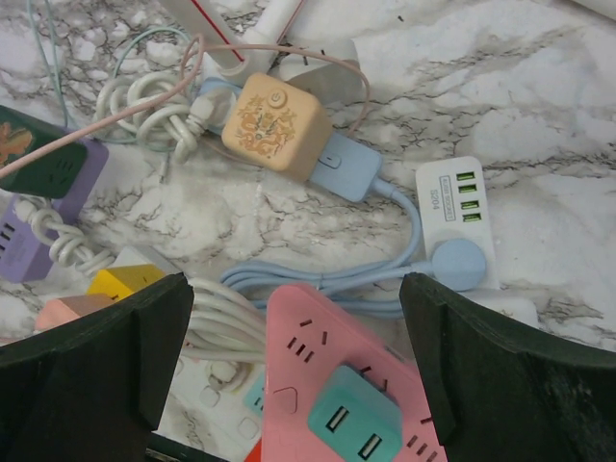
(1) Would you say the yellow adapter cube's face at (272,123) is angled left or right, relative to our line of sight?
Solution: Left.
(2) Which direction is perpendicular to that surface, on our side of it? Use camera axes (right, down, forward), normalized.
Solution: [-0.23, -0.02, -0.97]
